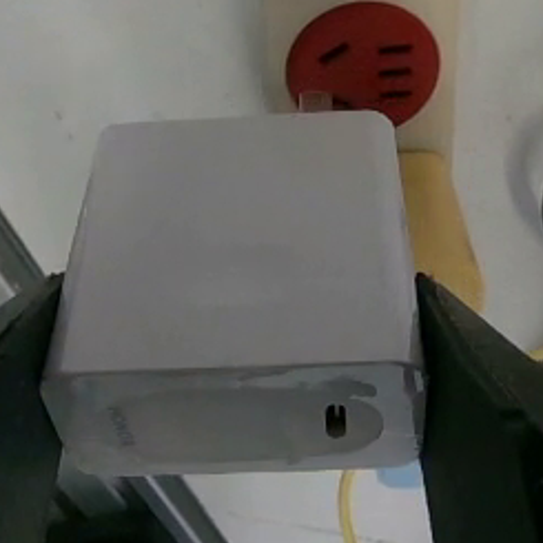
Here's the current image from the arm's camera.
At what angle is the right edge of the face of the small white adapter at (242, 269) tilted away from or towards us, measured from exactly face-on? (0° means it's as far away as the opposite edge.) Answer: 7 deg towards
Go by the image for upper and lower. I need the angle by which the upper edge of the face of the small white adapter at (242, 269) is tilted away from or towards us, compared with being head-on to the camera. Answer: 41 deg away
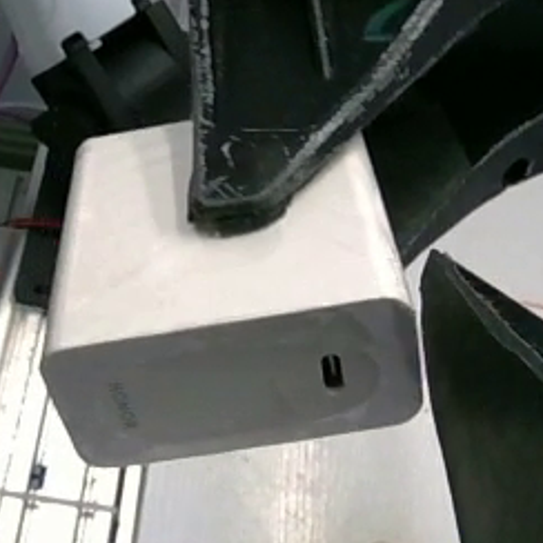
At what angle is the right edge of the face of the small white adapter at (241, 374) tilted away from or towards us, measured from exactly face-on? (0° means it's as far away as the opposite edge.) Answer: 3 deg away
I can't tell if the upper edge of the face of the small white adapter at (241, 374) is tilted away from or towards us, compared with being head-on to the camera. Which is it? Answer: towards
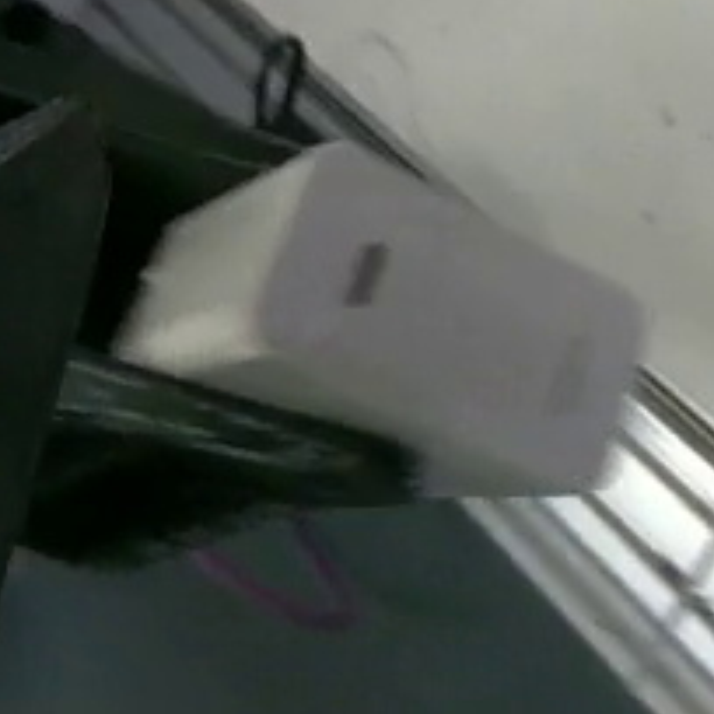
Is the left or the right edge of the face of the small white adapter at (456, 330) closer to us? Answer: left
